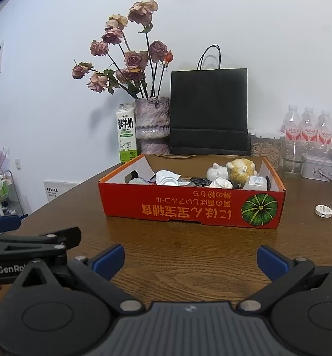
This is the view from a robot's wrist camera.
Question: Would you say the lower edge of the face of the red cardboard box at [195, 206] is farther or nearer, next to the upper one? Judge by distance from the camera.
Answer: farther

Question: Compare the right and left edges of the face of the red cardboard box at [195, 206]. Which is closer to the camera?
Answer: right

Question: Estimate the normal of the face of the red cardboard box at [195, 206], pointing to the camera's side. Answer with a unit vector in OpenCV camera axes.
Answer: (-0.29, 0.37, -0.88)

